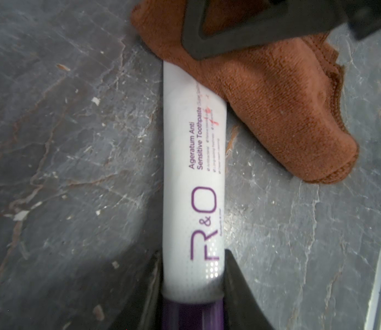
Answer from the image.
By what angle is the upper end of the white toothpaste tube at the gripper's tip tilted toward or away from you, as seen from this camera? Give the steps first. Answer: Ends: upper (194, 61); lower (194, 329)
Axis, lower to upper (right, down, forward): [0.01, -0.91, 0.42]
Result: away by 28 degrees
